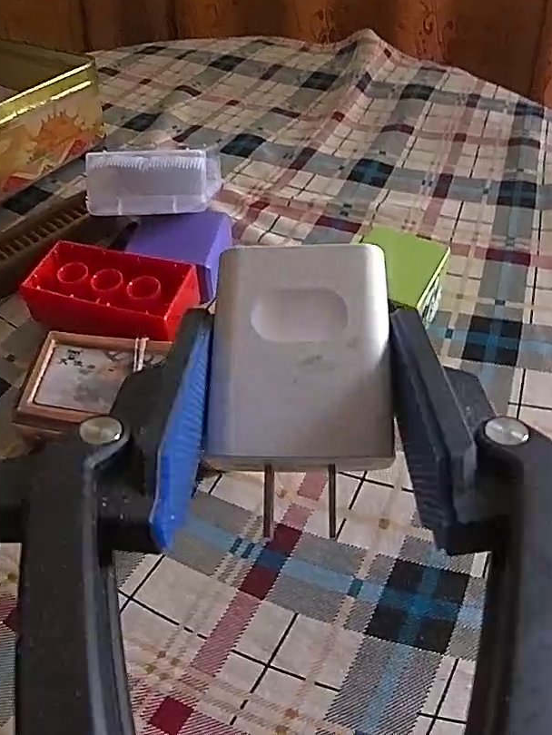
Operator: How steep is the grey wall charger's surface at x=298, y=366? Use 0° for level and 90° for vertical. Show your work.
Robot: Normal (right, down, forward): (-0.08, -0.28, -0.96)
Up: (-0.05, -0.65, -0.76)
Result: 24 deg
